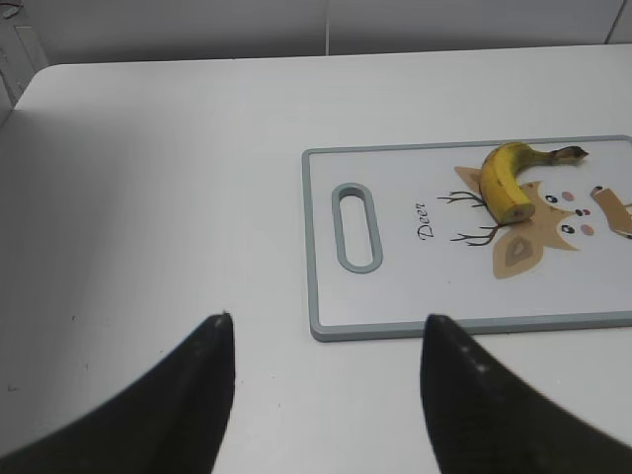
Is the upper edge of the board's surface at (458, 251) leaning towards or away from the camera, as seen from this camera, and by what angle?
Away by 39°.
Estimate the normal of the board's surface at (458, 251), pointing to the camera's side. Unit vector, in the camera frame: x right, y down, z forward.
[-0.02, -0.64, -0.77]
